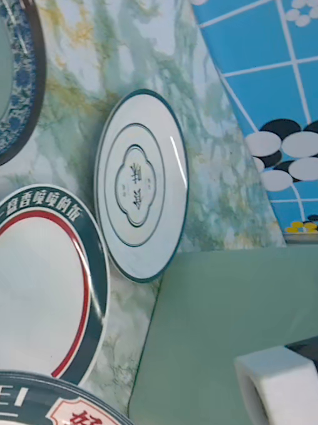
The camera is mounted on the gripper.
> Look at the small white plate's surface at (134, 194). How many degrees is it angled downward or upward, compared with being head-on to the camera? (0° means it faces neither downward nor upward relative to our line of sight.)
Upward by 5 degrees
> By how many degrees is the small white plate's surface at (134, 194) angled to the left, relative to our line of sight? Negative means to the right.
-58
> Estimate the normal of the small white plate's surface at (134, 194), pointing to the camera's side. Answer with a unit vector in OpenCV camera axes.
(0.87, -0.01, -0.48)
